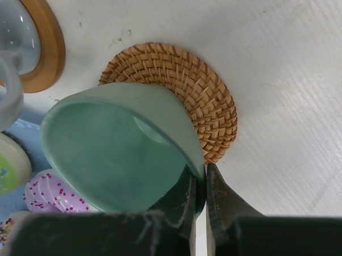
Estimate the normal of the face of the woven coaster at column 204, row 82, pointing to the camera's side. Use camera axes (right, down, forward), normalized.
x=-0.32, y=0.45, z=-0.83
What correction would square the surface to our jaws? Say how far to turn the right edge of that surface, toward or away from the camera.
turn it 12 deg away from the camera
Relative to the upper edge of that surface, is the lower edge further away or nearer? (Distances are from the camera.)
further away
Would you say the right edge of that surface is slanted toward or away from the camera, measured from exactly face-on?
toward
